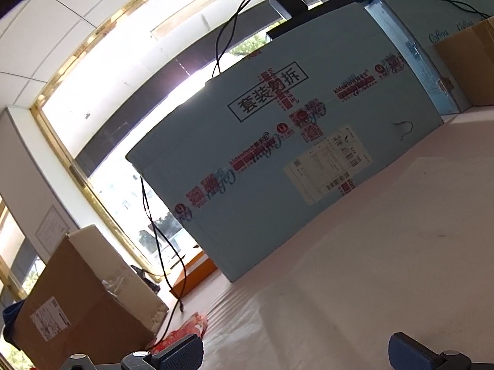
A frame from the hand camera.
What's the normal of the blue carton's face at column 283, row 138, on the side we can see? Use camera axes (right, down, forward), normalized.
[-0.03, 0.04, -1.00]
